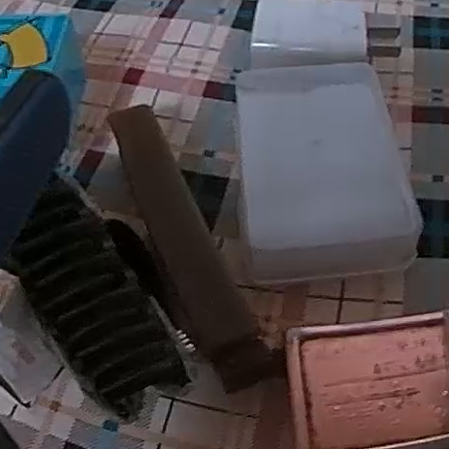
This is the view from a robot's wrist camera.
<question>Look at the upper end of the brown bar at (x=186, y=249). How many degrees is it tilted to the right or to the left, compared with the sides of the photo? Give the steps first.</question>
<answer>Ends: upper (x=130, y=107); lower (x=253, y=384)
Result: left by 24 degrees</answer>
